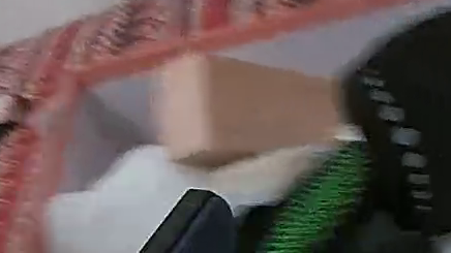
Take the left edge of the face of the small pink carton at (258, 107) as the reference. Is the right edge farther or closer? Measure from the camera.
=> Farther.
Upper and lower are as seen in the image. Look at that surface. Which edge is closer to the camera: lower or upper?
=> The lower edge.
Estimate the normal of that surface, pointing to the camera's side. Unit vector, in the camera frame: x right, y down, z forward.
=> (0.55, -0.40, -0.73)
